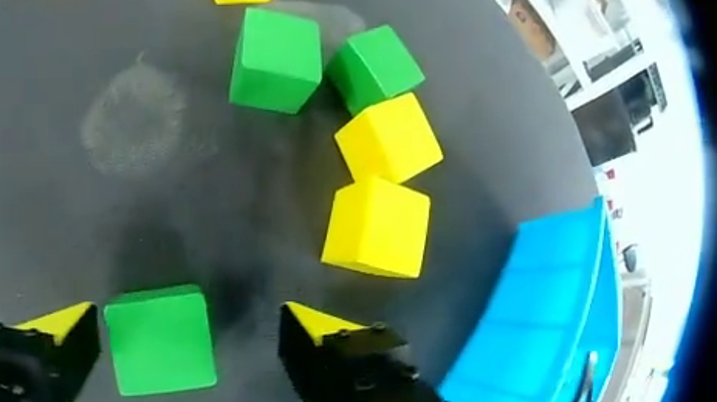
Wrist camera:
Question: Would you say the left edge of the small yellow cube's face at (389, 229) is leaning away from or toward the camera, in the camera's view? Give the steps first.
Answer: Normal (right, down, forward): x=0.44, y=-0.12, z=-0.89
Result: Toward.

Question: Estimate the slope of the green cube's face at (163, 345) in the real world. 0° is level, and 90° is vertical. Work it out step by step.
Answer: Normal (right, down, forward): x=0.48, y=-0.14, z=-0.87
Up: x=0.48, y=-0.15, z=-0.86
Result: 1 degree.

